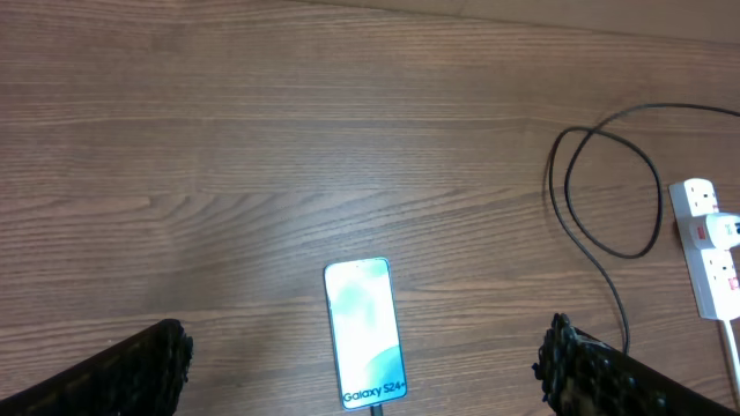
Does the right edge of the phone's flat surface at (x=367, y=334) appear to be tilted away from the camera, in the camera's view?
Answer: yes
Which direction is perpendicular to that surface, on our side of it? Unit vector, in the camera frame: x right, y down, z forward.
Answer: [0.22, -0.18, -0.96]
